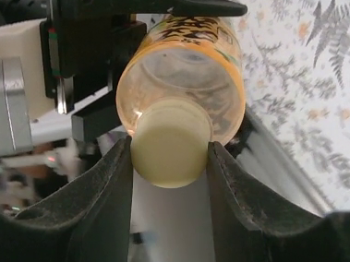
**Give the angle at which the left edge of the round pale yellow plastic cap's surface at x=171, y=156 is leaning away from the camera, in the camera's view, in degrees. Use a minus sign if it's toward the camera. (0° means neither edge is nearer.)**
2

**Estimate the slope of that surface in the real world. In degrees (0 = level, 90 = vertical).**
63°.

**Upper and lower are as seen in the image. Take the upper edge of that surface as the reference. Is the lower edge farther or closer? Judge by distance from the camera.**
Farther.

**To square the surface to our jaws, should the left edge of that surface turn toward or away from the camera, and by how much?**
Turn it toward the camera by 1°.

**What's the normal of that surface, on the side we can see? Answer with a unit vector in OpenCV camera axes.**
[-0.03, 0.32, -0.95]

